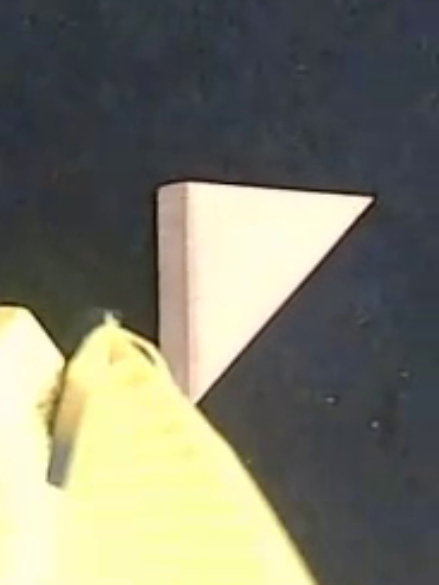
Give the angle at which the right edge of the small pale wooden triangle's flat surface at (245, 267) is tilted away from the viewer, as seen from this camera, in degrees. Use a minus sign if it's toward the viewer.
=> 45
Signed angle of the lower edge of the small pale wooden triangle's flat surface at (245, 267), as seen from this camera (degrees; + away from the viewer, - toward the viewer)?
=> -2
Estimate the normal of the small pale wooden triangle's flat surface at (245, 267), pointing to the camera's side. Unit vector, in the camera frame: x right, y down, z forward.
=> x=0.70, y=-0.01, z=-0.72
